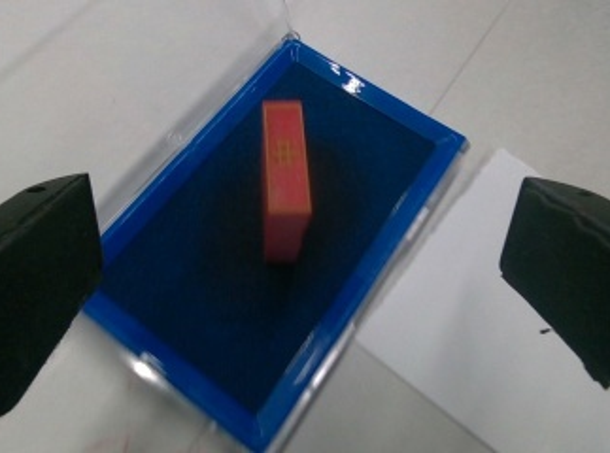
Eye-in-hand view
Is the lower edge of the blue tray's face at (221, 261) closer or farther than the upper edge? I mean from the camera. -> closer
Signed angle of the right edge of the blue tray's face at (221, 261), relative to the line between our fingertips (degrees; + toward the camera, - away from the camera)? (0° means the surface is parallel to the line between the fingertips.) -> -2
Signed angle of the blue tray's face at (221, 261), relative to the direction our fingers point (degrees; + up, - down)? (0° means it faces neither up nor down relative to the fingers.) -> 39
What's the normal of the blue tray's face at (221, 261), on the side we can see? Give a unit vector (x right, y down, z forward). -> x=0.10, y=-0.37, z=-0.92
